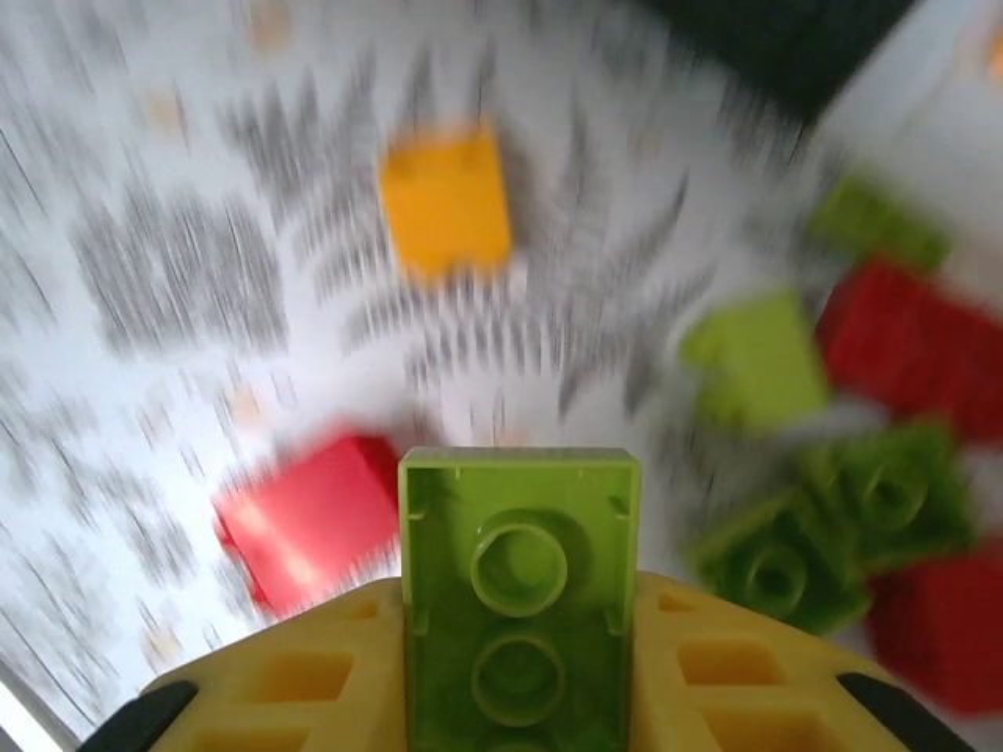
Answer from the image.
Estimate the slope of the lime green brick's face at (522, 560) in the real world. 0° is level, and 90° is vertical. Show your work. Normal (right, down, forward): [-0.01, 0.03, -1.00]
Up: [-0.07, -0.11, -0.99]
Result: 9 deg
